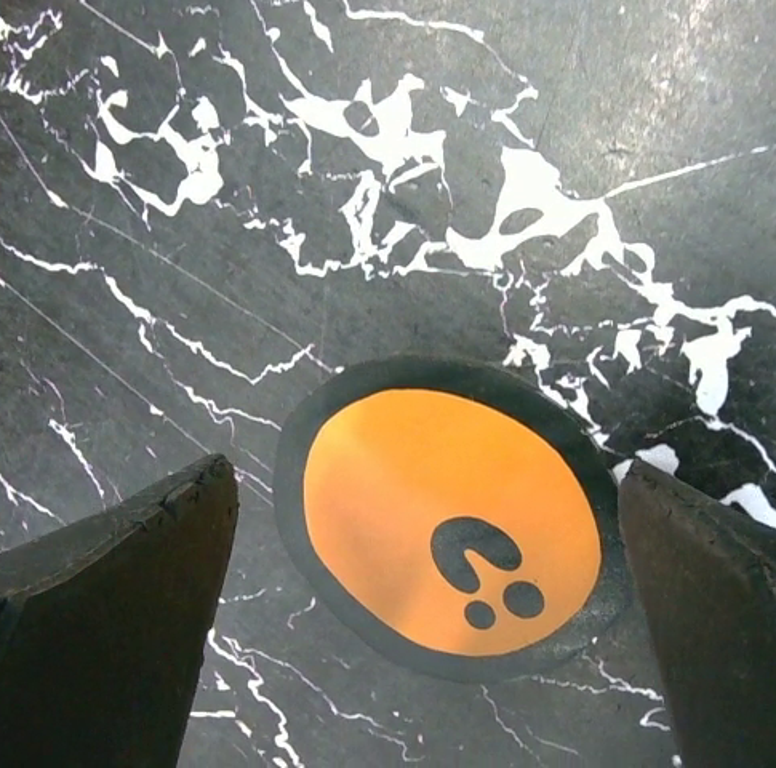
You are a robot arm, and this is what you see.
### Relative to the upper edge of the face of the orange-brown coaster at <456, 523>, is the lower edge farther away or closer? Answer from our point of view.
Farther away.

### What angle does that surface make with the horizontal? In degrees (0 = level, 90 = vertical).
1 degree.

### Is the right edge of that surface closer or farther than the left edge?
Closer.

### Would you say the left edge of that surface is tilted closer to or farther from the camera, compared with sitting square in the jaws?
Farther.

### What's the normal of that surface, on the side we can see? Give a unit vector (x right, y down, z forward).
[-0.38, 0.19, -0.90]

